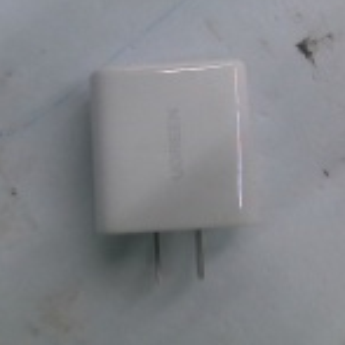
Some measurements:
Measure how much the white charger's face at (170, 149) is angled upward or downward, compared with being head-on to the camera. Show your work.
Normal (right, down, forward): [0.06, -0.02, -1.00]
Result: 4 deg up

